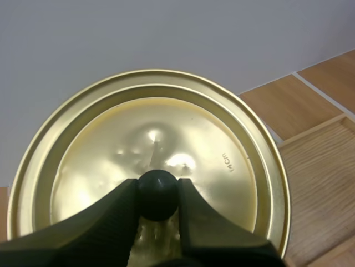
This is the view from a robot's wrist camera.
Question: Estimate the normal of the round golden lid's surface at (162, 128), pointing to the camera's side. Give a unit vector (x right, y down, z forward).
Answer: (0.06, -0.26, -0.96)

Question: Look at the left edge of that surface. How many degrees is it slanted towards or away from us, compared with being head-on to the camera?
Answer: 0°

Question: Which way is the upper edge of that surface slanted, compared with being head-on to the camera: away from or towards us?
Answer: away from us

